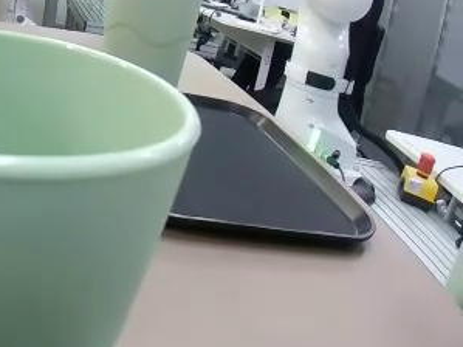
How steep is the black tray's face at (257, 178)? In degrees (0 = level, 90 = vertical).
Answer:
0°
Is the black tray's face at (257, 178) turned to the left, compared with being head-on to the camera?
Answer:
No
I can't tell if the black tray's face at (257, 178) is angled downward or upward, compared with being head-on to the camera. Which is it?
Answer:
Upward
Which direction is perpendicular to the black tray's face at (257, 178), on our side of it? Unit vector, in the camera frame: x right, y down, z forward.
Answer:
x=0.28, y=-0.90, z=-0.35
